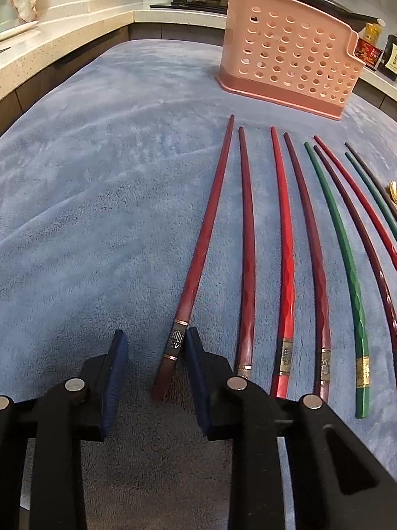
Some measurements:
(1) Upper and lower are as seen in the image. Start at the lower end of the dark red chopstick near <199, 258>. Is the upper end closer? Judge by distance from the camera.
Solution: nope
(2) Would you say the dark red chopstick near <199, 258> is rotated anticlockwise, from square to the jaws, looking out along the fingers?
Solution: nope
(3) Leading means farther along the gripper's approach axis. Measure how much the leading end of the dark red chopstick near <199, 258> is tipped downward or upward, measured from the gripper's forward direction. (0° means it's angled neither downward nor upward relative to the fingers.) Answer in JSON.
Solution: {"direction": "up", "degrees": 50}
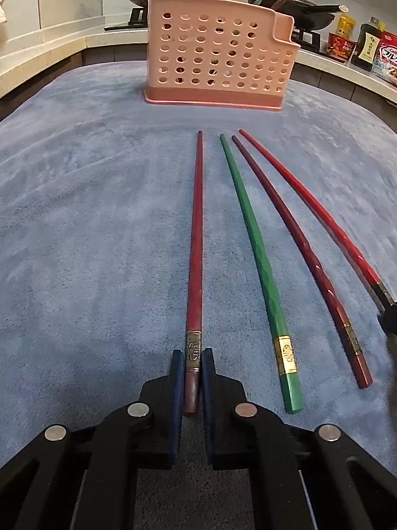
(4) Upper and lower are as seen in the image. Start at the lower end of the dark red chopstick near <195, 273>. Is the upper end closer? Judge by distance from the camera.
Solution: nope
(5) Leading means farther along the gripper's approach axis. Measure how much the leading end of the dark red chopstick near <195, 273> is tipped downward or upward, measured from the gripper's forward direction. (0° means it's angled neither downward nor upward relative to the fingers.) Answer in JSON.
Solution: {"direction": "up", "degrees": 45}
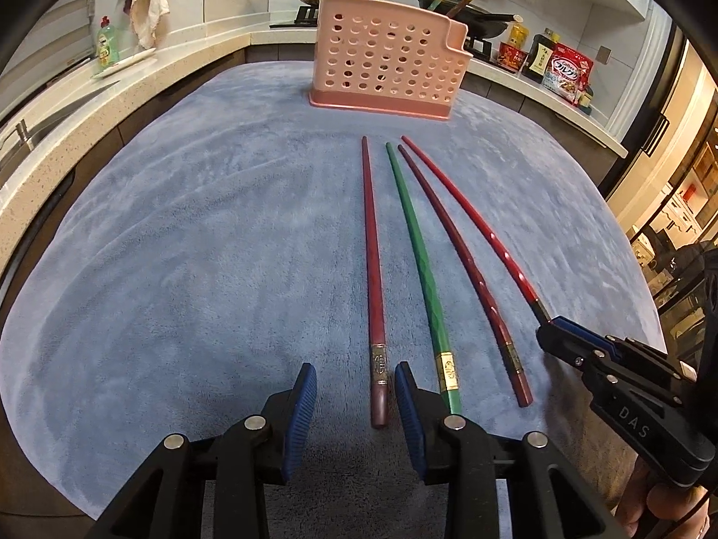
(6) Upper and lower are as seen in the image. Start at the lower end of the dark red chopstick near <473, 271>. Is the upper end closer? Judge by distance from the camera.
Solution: nope
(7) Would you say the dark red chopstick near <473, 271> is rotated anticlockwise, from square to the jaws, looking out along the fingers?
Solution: yep
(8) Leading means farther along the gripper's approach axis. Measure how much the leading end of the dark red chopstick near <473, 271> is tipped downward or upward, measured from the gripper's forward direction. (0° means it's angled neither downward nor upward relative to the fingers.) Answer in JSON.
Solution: {"direction": "up", "degrees": 46}
